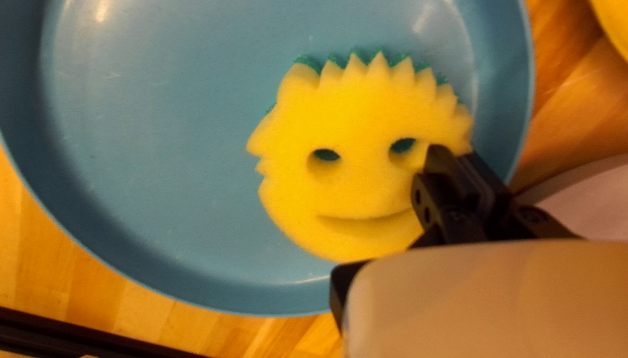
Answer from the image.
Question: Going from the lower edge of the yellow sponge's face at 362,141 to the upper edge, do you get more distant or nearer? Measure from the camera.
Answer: nearer

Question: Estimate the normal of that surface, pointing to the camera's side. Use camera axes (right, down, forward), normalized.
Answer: x=-0.05, y=0.47, z=-0.88

